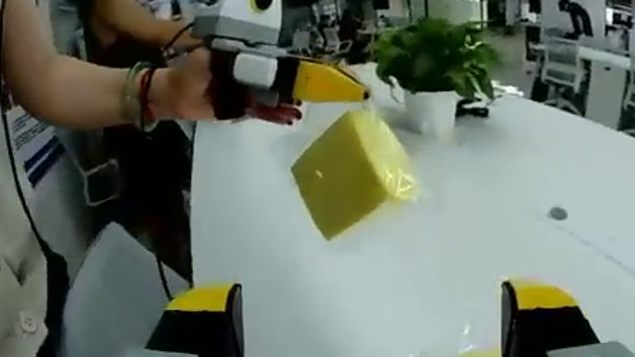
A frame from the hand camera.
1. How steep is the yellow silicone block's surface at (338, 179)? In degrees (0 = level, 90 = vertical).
70°
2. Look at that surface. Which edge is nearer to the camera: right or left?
The right edge
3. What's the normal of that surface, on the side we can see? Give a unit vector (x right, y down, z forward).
(-0.75, 0.13, -0.65)
